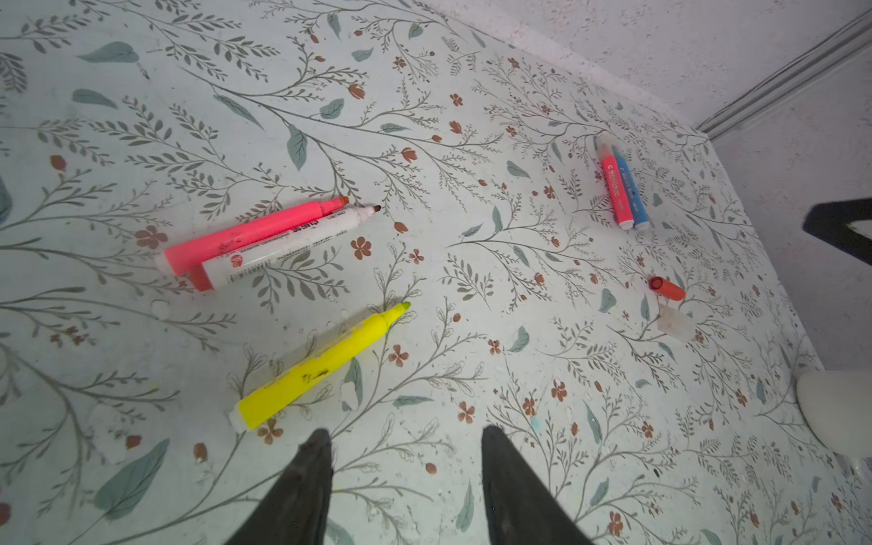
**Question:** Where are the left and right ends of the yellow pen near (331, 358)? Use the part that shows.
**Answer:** (232, 426) and (410, 303)

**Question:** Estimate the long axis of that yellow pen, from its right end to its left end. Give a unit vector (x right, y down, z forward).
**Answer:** (-0.69, 0.43, -0.59)

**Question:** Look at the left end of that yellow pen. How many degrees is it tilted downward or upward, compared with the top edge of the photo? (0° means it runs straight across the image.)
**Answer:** down by 35°

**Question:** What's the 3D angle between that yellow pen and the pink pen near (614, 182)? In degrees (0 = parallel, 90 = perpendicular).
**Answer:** 49°

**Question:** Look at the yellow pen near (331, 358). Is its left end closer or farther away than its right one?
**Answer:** closer

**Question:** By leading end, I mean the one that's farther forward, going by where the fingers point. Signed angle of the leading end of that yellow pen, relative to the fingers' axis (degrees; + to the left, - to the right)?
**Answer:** -48

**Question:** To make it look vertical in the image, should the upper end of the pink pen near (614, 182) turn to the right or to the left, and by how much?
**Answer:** turn it right by 15°

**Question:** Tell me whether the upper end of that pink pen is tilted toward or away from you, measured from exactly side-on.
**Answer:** away

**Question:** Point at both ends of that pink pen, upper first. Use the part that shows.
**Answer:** (601, 134) and (627, 230)

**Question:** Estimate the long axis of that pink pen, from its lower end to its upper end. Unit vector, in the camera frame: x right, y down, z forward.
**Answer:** (0.03, -0.90, 0.43)

